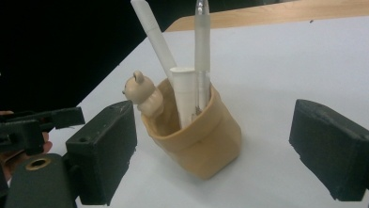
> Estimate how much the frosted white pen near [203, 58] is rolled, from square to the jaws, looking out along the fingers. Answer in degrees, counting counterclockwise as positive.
2
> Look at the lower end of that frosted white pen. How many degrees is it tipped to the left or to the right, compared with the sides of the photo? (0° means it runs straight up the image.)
Right by 1°
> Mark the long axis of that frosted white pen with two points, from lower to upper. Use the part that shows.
[204, 110] and [201, 0]
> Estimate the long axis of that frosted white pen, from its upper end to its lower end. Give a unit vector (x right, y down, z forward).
x=0.05, y=0.96, z=0.28
